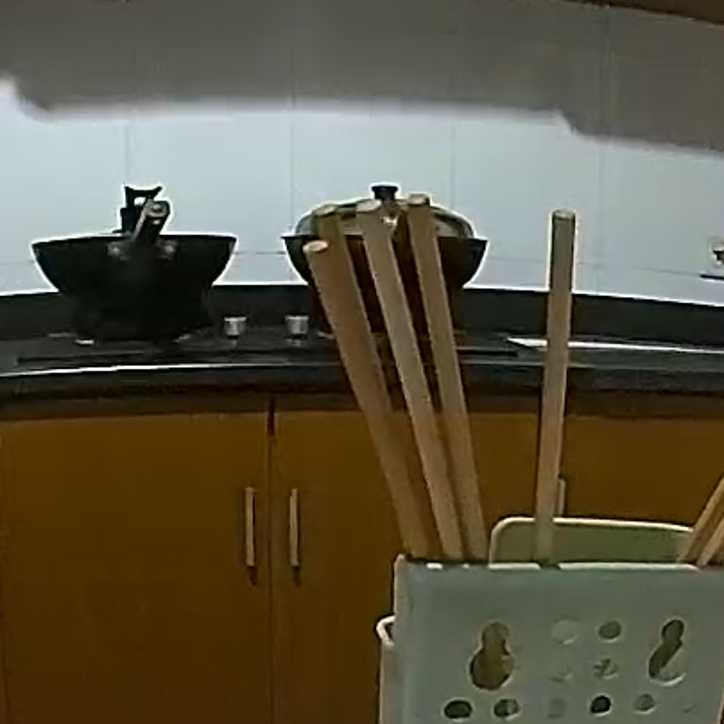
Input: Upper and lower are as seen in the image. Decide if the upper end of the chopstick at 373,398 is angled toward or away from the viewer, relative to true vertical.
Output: toward
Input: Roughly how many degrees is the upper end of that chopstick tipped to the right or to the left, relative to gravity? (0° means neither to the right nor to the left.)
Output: left by 18 degrees
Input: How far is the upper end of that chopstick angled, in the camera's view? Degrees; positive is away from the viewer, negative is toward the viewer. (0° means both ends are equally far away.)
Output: -34
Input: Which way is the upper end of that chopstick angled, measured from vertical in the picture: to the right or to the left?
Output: left
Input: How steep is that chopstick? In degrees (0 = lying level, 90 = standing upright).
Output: 57 degrees
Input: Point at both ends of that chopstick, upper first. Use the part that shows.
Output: 320,238 and 423,561
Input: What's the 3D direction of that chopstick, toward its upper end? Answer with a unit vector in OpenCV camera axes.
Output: (-0.25, -0.82, -0.52)
